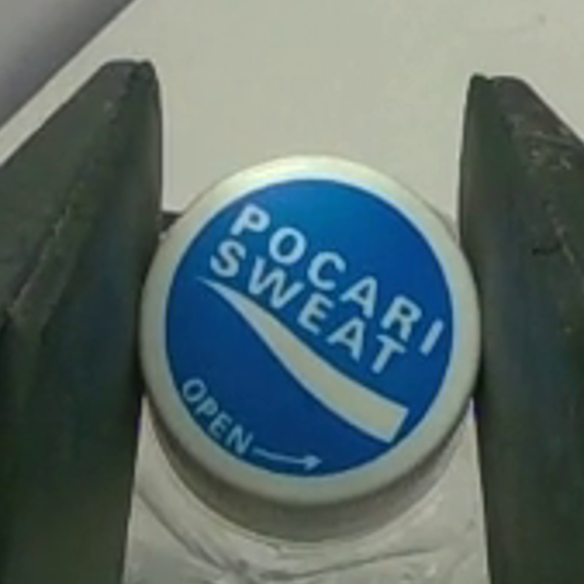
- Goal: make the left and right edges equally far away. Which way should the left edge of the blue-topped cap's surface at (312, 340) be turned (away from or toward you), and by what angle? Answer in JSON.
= {"turn": "away", "degrees": 2}
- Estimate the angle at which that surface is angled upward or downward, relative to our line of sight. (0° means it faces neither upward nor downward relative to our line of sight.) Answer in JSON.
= {"direction": "up", "degrees": 9}
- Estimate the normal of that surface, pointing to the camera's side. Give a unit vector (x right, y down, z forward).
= x=0.02, y=-0.19, z=-0.98
